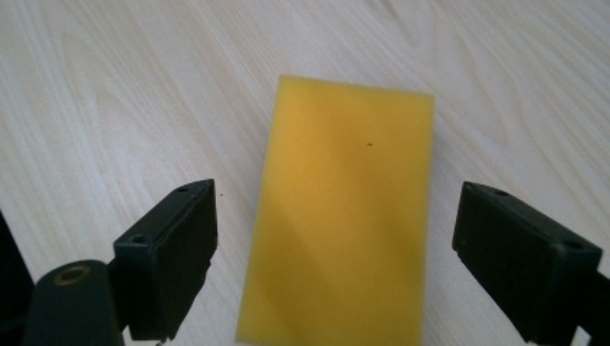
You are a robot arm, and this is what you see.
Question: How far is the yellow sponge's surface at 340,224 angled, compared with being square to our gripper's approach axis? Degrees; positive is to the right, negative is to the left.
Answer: 0

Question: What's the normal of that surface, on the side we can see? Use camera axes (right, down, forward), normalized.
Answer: (0.01, -0.20, -0.98)

